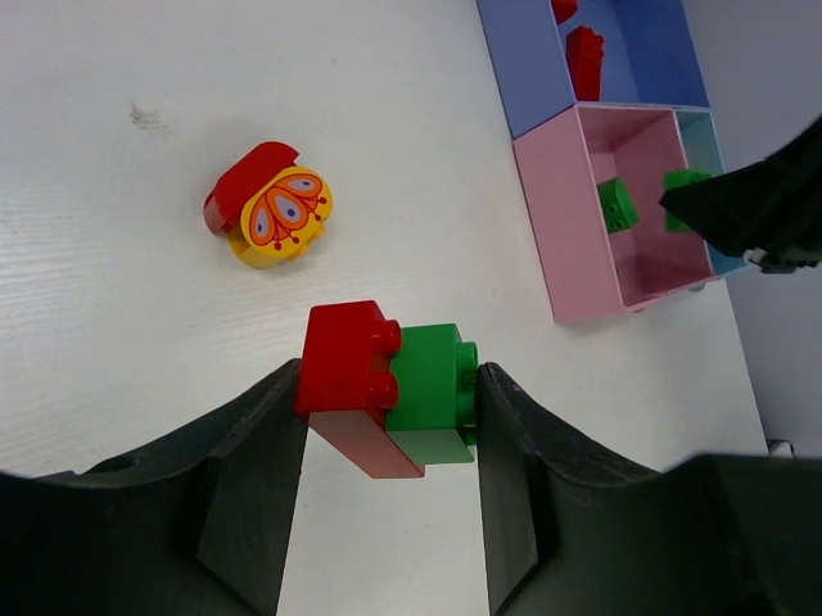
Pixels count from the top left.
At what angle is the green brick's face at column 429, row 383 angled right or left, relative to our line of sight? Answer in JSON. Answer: {"direction": "left", "degrees": 9}
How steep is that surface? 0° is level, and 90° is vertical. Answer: 48°
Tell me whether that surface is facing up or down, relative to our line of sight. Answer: up
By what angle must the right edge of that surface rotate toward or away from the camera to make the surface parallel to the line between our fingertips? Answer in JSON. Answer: {"turn": "away", "degrees": 11}
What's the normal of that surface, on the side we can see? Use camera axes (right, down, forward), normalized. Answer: [-0.18, -0.50, -0.85]
